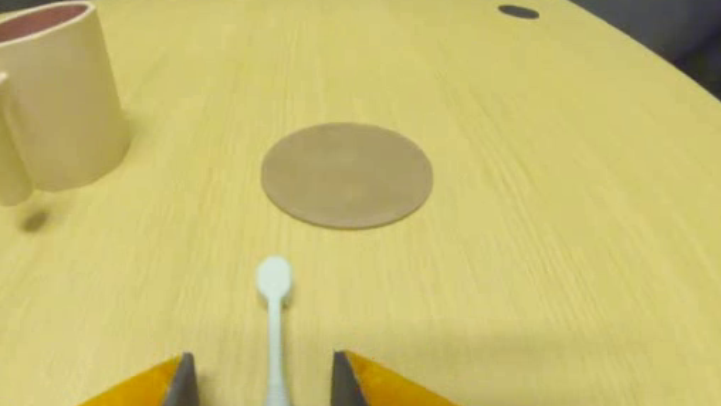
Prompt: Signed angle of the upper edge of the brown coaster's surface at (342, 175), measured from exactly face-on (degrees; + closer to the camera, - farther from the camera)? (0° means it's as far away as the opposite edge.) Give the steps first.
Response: Normal (right, down, forward): [0.05, -0.71, -0.70]
Result: -49

